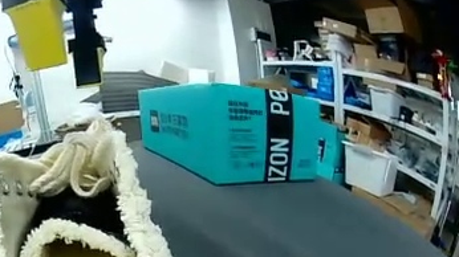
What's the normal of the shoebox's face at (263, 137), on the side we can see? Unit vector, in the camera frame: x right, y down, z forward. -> (0.55, 0.10, -0.83)
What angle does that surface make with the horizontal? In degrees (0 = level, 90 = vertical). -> 90°
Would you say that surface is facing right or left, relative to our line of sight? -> Right
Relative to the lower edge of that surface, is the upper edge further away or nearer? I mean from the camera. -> Nearer
